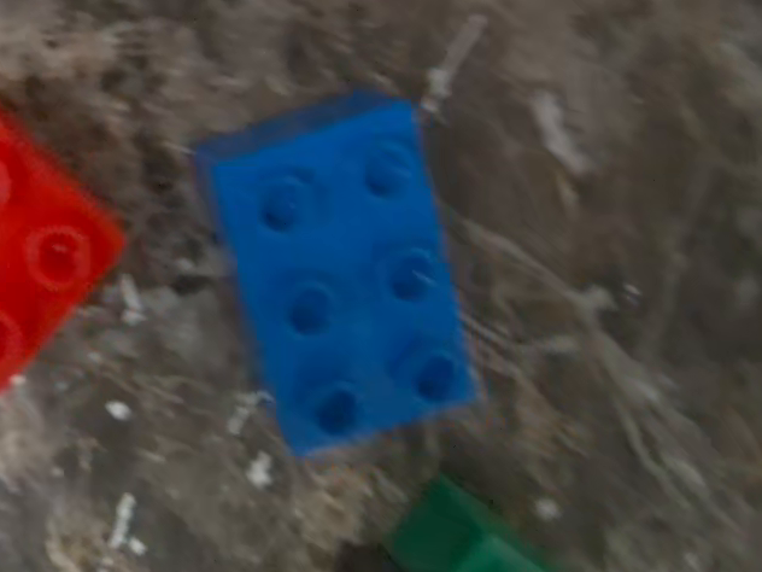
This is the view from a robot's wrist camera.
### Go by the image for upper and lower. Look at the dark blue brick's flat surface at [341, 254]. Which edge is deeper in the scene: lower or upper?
Lower.

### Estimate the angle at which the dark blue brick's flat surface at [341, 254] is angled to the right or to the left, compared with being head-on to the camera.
Right by 19 deg.

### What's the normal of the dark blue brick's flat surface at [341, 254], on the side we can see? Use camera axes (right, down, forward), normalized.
[0.36, 0.28, -0.89]

